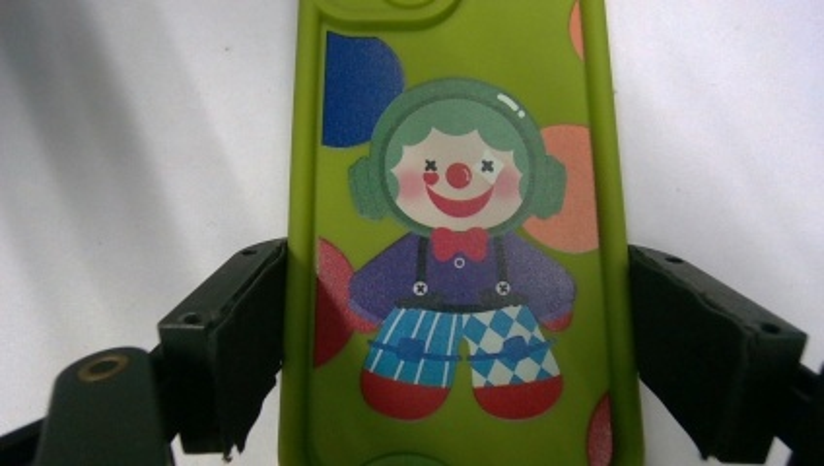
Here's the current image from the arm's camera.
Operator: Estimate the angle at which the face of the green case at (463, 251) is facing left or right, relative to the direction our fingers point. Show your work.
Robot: Normal (right, down, forward): (-0.01, -0.19, -0.98)
Fingers: (0.00, -0.31, 0.95)
Result: 1° left
